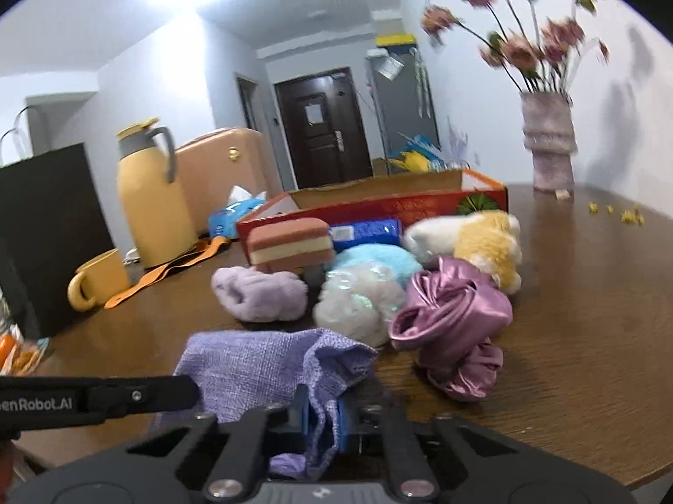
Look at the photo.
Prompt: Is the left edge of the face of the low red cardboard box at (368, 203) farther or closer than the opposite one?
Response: farther

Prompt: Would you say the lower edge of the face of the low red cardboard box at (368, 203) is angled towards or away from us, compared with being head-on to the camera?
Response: towards

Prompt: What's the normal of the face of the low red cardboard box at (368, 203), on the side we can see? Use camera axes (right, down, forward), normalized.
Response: x=-0.18, y=-0.95, z=-0.25

